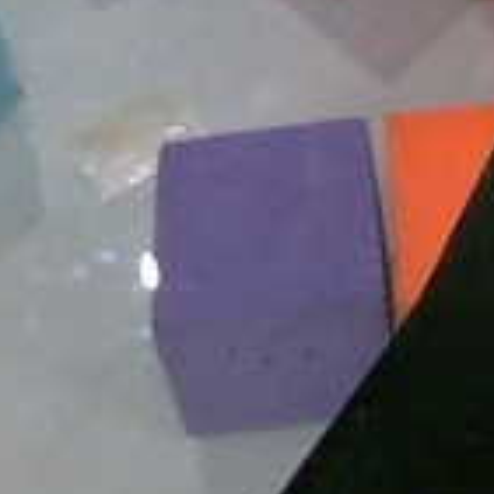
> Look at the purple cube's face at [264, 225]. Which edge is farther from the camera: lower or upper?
upper
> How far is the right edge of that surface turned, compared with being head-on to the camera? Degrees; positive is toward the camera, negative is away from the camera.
11
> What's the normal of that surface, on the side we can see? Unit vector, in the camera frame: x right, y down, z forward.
(-0.17, -0.50, -0.85)
